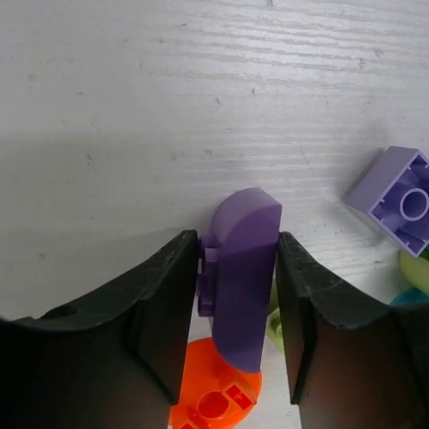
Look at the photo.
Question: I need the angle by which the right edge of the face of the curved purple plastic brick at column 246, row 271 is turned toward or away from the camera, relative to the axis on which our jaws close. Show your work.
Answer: Normal (right, down, forward): (0.10, 0.19, -0.98)
Line between the fingertips: (1.00, -0.01, -0.09)
Result: Away by 11°

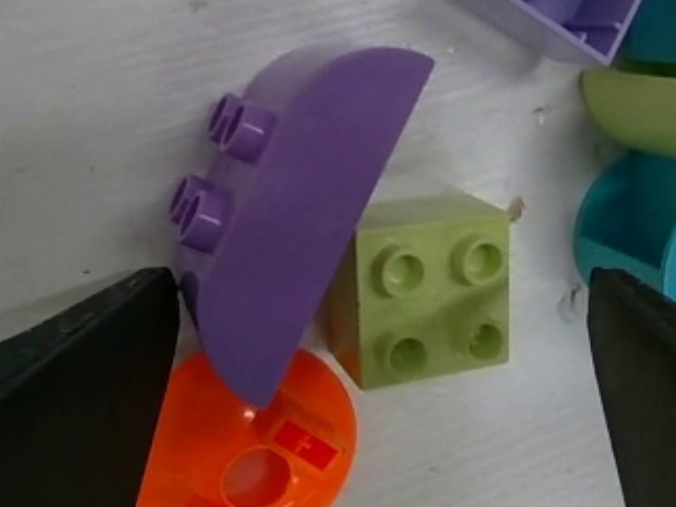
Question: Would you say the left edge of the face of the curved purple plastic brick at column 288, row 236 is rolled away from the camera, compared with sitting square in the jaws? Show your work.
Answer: Normal (right, down, forward): (0.20, 0.33, -0.92)
Line between the fingertips: (1.00, 0.00, -0.09)
Result: No

